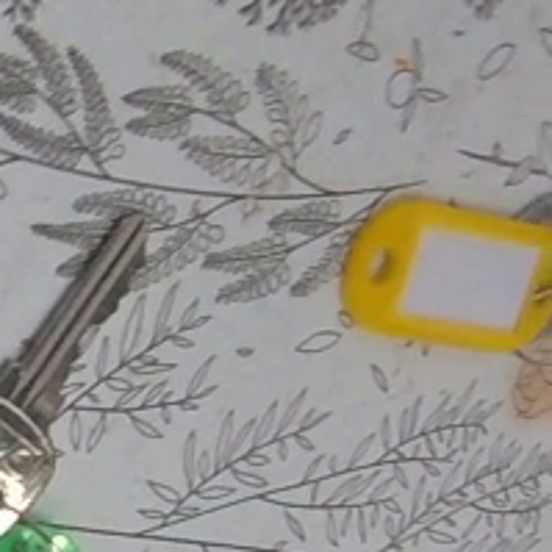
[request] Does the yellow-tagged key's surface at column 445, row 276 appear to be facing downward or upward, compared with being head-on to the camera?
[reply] Downward.
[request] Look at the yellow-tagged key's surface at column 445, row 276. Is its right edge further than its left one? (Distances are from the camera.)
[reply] Yes.
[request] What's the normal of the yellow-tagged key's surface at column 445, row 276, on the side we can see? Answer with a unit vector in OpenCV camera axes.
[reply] [0.71, 0.10, -0.70]
